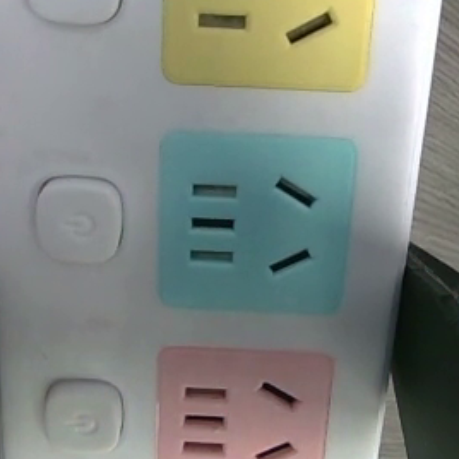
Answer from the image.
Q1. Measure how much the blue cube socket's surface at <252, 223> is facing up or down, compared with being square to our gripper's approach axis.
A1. 33° up

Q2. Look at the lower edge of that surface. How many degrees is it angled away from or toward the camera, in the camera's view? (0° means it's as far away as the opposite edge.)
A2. 22° away from the camera

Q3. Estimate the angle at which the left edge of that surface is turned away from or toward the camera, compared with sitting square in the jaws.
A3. 1° away from the camera

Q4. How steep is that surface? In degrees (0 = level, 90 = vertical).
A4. 34°

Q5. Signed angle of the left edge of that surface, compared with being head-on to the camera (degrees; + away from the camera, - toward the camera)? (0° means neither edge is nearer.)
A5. -3

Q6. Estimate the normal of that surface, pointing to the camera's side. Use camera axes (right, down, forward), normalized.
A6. x=0.02, y=0.38, z=-0.93

